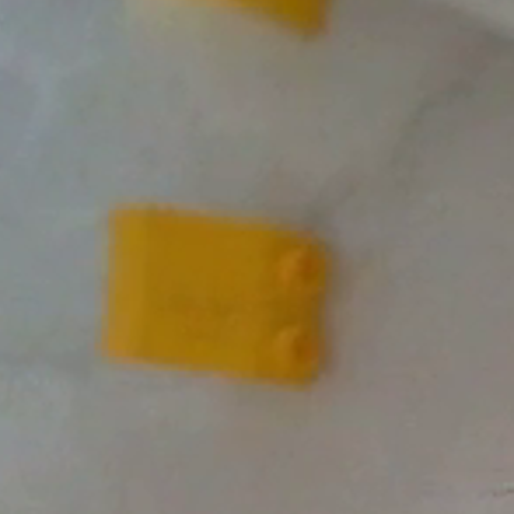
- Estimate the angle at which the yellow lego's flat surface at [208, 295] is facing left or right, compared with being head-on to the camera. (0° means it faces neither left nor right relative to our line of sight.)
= left by 21 deg
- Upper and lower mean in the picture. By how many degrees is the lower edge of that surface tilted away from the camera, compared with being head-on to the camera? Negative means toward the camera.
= 2
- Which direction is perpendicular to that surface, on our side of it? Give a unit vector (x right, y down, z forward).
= (-0.33, 0.01, -0.94)
